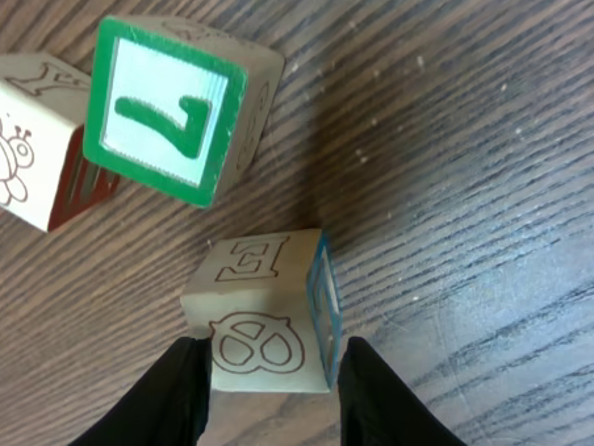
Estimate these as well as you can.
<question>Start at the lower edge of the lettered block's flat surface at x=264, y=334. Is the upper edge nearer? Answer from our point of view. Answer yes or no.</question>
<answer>Yes</answer>
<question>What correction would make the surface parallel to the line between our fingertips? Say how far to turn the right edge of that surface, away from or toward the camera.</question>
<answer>Turn it away from the camera by 14°</answer>
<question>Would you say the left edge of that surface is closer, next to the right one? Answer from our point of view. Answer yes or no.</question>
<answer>No</answer>
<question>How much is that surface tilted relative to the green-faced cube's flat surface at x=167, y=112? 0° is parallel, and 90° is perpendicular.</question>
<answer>5°</answer>
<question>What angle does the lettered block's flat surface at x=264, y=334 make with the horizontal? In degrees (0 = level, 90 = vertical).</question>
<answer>6°</answer>
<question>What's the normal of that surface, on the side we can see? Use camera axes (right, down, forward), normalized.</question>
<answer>x=-0.16, y=0.32, z=-0.93</answer>
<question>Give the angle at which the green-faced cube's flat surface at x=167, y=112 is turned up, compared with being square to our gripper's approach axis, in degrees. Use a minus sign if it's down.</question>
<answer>3</answer>
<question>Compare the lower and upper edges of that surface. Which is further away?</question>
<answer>Lower</answer>
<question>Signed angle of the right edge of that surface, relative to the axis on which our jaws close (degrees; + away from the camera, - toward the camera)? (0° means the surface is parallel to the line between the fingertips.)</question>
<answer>-15</answer>
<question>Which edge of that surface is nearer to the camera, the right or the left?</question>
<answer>Right</answer>
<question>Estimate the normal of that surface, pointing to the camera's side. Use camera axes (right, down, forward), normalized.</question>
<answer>x=-0.18, y=0.41, z=-0.89</answer>
